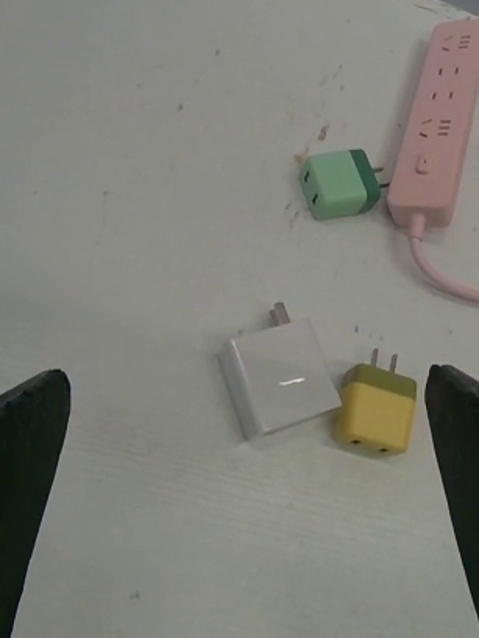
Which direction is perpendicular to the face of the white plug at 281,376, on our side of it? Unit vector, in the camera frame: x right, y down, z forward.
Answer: (0.18, -0.35, -0.92)
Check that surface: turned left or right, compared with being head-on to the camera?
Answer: right
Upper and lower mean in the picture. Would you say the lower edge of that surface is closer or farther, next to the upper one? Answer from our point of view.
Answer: closer
